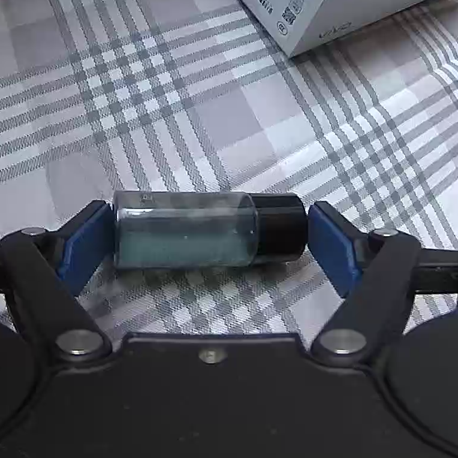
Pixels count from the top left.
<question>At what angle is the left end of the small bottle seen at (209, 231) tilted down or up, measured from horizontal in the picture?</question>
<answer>Up by 1°.</answer>
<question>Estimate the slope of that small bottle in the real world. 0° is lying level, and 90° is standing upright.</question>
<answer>0°.</answer>
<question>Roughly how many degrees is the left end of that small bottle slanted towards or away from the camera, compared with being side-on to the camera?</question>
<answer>Towards by 13°.</answer>
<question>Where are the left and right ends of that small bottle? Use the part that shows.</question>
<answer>(112, 228) and (307, 230)</answer>
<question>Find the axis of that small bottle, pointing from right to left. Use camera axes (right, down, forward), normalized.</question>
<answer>(-0.97, 0.00, -0.26)</answer>
